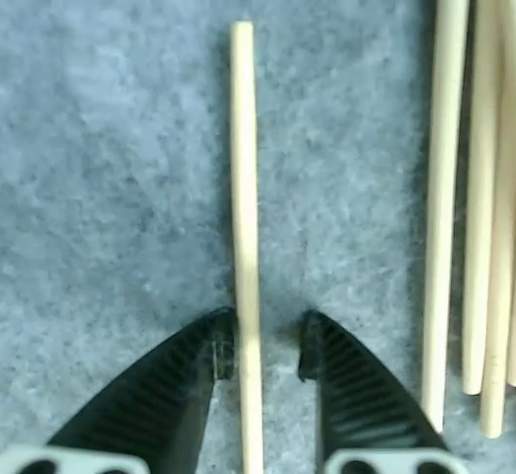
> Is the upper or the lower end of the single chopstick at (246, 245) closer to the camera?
upper
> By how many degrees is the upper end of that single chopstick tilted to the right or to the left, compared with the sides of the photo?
left by 2 degrees
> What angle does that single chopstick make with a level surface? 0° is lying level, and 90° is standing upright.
0 degrees
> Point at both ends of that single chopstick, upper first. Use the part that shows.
(239, 21) and (253, 473)
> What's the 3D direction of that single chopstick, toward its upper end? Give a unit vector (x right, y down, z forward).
[-0.02, -0.95, -0.31]
